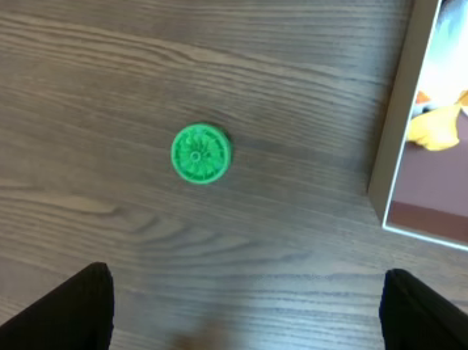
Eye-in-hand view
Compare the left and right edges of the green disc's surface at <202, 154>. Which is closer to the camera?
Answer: right
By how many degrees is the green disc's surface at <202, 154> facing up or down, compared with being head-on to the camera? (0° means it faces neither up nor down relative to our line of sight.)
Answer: 7° down
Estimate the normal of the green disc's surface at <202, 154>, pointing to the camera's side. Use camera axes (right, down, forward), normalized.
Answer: (-0.19, 0.17, -0.97)
